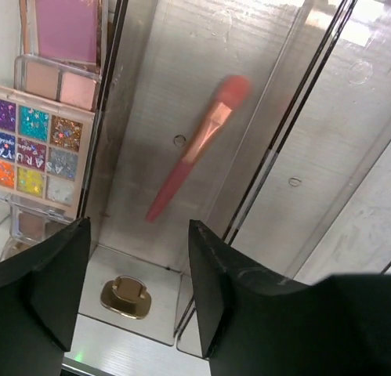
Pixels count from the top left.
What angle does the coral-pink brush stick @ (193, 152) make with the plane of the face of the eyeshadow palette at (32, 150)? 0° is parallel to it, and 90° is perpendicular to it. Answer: 2 degrees
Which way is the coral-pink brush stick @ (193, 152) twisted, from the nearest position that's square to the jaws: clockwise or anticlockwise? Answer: clockwise
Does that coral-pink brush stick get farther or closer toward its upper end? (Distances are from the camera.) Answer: closer
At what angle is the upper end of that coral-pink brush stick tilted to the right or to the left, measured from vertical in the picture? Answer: 33 degrees right
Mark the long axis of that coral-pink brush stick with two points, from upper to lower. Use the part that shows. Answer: (243, 76) and (148, 221)
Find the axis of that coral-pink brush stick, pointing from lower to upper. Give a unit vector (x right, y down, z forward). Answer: [0.52, -0.73, -0.44]
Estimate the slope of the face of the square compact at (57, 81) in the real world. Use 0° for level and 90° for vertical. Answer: 19 degrees
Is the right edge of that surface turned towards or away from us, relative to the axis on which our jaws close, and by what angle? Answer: 6 degrees towards
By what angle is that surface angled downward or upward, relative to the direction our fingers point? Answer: 41 degrees up
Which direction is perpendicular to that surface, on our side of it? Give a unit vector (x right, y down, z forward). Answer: [0.04, 0.16, -0.99]
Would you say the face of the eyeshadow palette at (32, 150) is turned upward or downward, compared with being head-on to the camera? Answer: down
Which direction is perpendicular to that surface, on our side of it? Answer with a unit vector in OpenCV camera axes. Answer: [-0.03, 0.46, -0.88]
